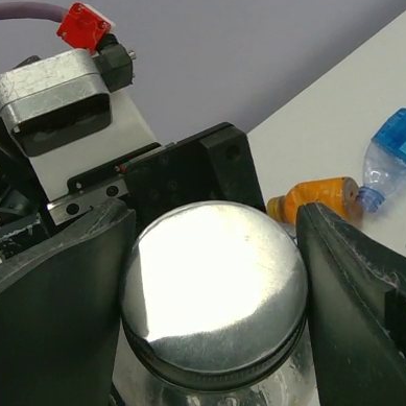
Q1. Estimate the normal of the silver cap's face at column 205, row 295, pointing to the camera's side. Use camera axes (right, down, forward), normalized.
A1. [-0.12, -0.51, -0.85]

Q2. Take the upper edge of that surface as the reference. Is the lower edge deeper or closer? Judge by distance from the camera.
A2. Closer

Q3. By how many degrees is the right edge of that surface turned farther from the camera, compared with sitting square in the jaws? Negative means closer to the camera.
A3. -5

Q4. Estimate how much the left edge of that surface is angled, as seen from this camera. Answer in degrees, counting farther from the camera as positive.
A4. 7

